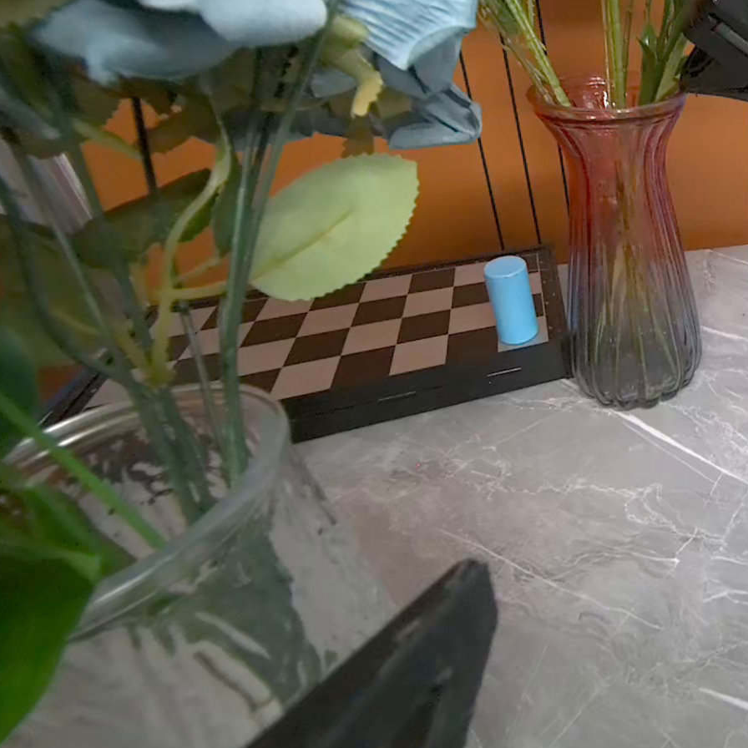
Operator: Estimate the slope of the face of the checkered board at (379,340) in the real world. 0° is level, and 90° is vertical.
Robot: 1 degree.
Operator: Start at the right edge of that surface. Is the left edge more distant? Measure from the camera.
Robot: Yes.
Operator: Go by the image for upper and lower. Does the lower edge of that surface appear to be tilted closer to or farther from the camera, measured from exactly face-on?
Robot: Closer.
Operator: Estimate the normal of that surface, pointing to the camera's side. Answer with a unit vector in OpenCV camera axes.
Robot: x=-0.30, y=-0.78, z=-0.55
